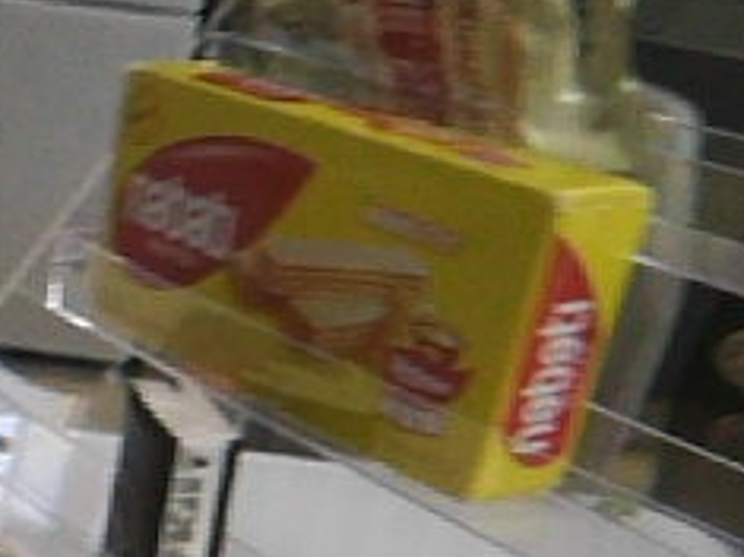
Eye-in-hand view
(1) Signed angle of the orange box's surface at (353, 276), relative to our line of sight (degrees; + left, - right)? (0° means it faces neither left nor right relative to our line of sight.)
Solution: 44
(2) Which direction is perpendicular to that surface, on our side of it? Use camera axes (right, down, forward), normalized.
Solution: x=-0.69, y=0.04, z=-0.72
